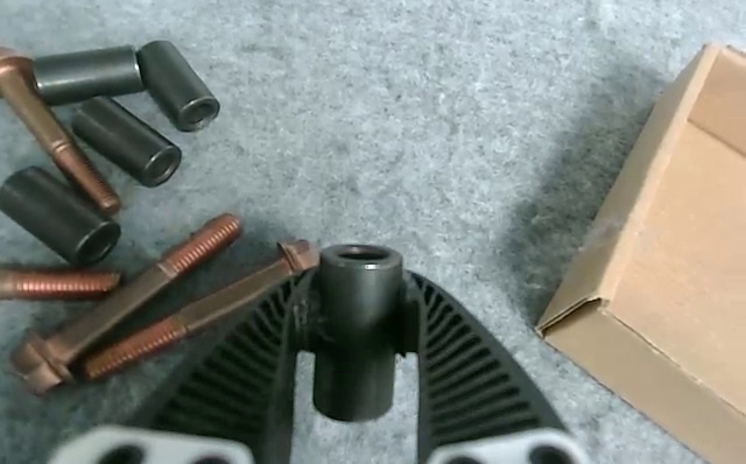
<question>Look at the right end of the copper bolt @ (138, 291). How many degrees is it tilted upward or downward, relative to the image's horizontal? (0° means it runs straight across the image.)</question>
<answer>Upward by 36°</answer>
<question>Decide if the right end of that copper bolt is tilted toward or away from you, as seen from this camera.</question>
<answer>Away from me</answer>
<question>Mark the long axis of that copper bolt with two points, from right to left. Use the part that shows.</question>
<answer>(237, 220) and (19, 377)</answer>
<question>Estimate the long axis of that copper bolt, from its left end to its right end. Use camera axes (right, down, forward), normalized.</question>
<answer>[0.63, -0.57, 0.52]</answer>
